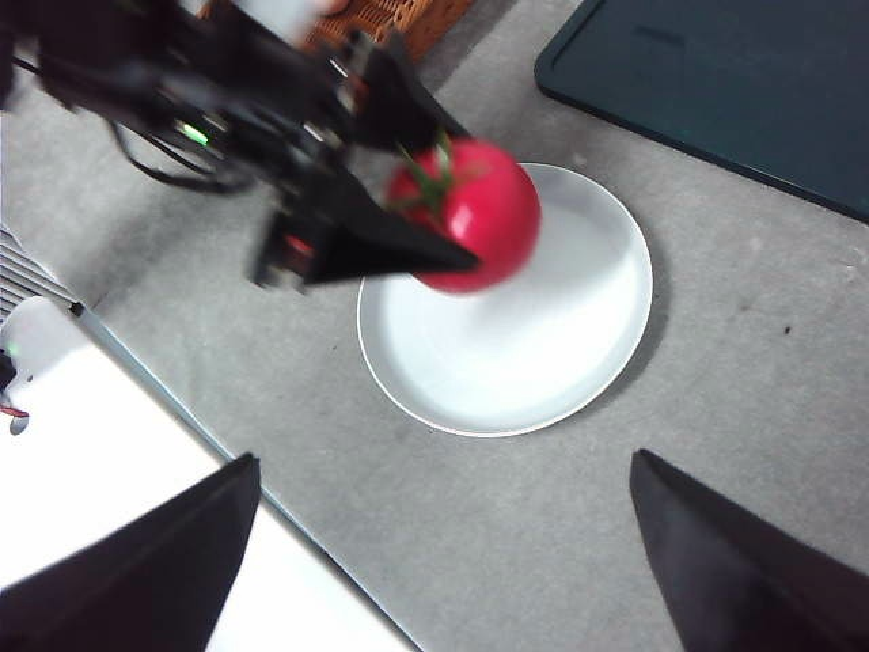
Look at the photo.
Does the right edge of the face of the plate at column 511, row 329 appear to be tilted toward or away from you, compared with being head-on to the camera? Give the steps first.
Normal (right, down, forward): [-0.33, -0.37, -0.87]
Result: Toward.

